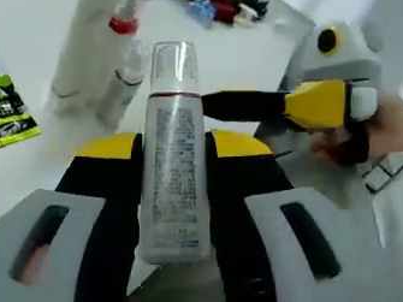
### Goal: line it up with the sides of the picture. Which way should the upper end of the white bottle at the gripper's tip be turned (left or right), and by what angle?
Turn it 2 deg left.

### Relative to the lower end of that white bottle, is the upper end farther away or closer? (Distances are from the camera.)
Farther away.

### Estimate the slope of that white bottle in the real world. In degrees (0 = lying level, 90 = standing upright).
23 deg.

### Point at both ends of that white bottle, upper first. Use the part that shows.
x=175, y=42 and x=169, y=264

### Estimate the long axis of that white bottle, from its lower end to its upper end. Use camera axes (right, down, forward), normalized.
x=-0.03, y=-0.97, z=0.24

